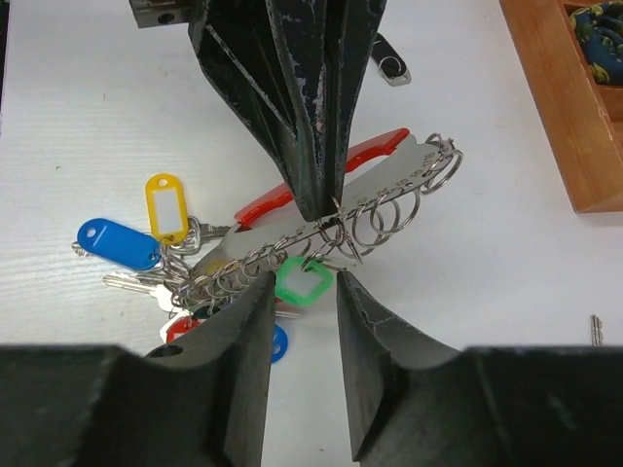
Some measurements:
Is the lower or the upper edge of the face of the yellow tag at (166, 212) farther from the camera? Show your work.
Normal (right, down, forward): [0.22, -0.35, -0.91]
Result: upper

